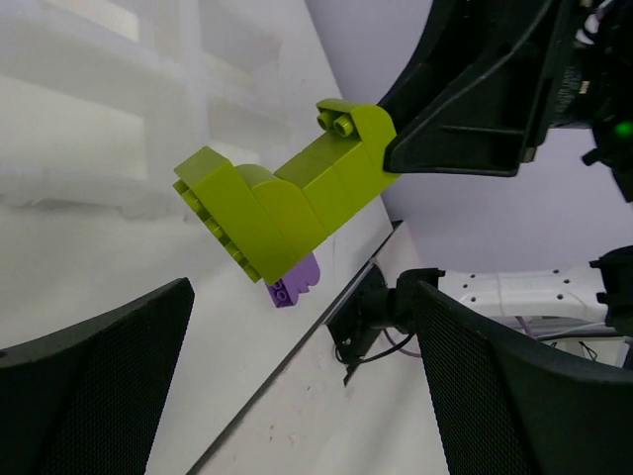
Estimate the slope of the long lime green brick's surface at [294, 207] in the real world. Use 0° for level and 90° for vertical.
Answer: 39°
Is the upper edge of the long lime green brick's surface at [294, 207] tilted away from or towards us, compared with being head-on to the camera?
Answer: Towards
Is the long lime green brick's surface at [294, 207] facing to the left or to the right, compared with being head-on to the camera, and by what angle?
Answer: Right by 28°
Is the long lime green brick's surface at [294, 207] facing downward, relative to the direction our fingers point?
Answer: No
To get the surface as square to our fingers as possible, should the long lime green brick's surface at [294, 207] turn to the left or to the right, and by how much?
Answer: Turn it left by 33°
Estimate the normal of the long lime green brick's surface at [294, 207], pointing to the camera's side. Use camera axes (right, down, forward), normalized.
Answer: x=0.50, y=0.36, z=-0.79
